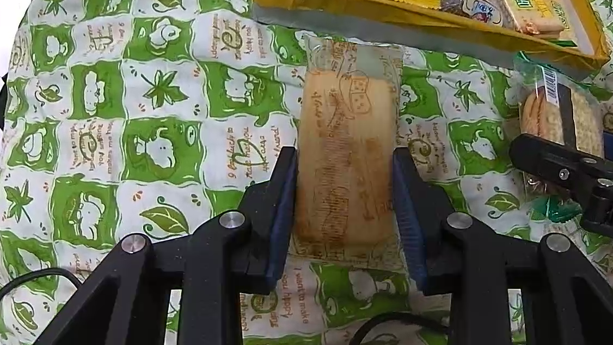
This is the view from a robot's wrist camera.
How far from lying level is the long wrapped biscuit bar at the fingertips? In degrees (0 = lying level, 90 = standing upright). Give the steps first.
Ends: lower (339, 268); upper (357, 39)
Axis, upper to lower (right, down, forward): x=-0.12, y=0.97, z=-0.21
Up: x=0.11, y=-0.23, z=-0.97
Result: 2°.
